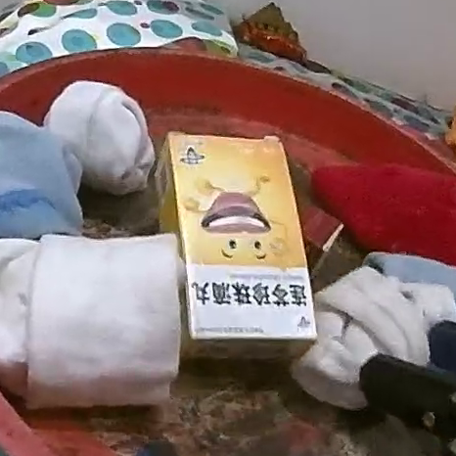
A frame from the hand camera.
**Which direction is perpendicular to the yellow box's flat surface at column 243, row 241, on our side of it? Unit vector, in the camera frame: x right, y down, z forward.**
[0.30, -0.49, -0.82]

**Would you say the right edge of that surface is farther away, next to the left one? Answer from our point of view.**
Yes.

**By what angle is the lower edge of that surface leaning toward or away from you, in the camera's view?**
30 degrees toward.

